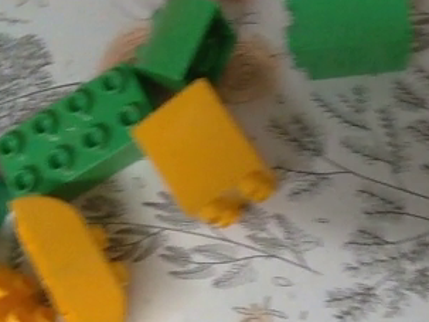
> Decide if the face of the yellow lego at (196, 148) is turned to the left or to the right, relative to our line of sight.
left
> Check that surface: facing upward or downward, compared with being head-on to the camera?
up
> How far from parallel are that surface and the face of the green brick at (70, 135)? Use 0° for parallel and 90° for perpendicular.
0 degrees
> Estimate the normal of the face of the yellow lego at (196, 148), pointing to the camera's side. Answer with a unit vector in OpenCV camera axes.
[-0.28, -0.19, -0.94]
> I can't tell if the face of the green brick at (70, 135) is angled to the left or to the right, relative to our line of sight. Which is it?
left
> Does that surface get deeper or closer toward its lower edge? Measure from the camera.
closer
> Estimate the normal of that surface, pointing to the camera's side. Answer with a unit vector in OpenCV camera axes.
[-0.28, -0.18, -0.94]
